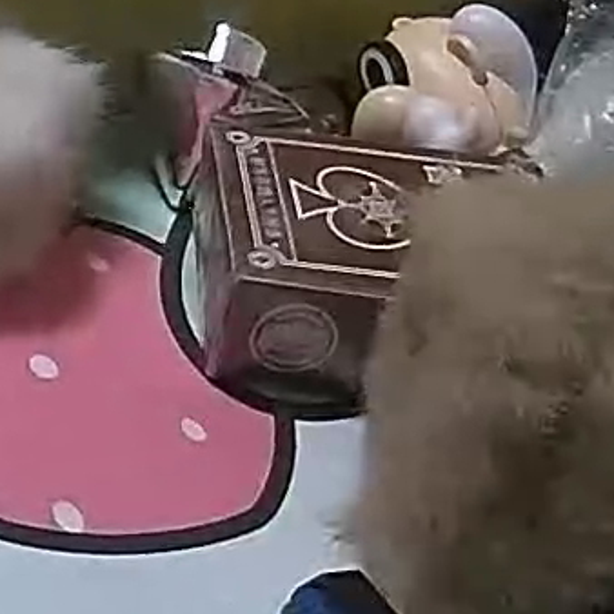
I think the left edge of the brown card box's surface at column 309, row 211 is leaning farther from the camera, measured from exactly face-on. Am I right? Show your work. Normal (right, down, forward): x=0.25, y=-0.74, z=-0.62
Result: no
